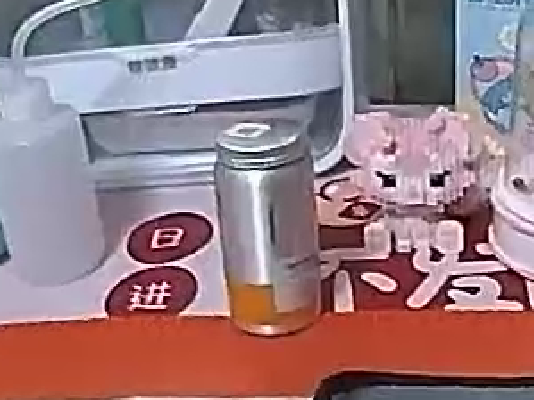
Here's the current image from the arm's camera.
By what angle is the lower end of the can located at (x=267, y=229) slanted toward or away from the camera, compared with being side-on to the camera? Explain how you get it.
Ends: lower (x=277, y=336); upper (x=258, y=123)
Axis, upper to lower (right, down, forward): (0.09, 0.92, 0.38)
Result: 24° away from the camera.
